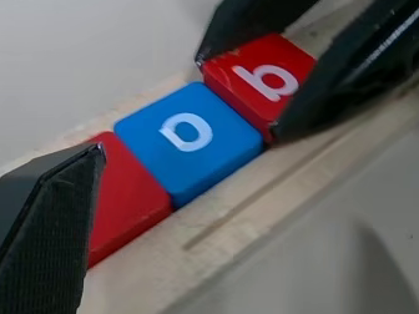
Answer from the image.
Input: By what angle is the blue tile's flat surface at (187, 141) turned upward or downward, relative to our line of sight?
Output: 40° up
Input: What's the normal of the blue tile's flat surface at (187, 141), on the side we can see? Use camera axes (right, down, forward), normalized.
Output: (-0.04, -0.62, -0.78)
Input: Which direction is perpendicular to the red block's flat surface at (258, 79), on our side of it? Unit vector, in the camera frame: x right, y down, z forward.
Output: (0.00, -0.65, -0.76)
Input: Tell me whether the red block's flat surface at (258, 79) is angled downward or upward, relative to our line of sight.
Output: up
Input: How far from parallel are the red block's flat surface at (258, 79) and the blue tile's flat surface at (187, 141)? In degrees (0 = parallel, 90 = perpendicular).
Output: 3°
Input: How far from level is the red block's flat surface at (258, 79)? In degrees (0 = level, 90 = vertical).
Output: 2°
